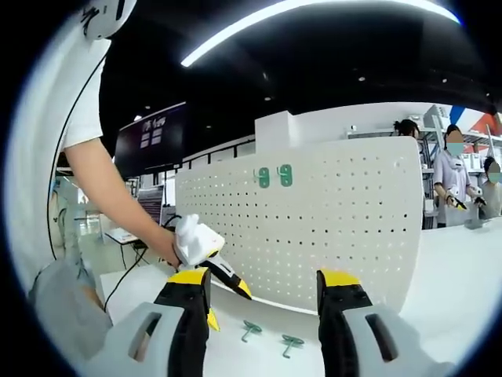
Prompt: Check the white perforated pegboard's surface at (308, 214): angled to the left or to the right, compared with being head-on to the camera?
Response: Left.

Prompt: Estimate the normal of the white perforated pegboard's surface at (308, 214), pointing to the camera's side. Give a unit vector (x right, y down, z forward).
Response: x=-0.58, y=-0.01, z=-0.82

